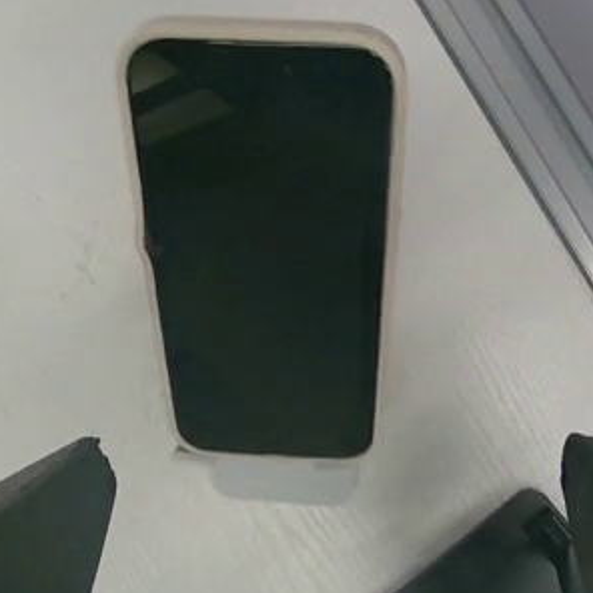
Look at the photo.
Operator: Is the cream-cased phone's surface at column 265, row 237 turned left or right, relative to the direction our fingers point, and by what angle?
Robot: Left by 3 degrees.
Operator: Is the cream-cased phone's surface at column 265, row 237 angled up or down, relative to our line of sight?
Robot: Down.
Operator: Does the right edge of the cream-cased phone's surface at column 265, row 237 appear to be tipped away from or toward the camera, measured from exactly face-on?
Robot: Toward.
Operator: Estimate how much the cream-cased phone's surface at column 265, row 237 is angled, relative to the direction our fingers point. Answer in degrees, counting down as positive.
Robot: -12
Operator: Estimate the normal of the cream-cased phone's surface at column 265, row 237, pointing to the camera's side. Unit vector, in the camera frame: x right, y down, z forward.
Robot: x=-0.09, y=0.56, z=-0.82
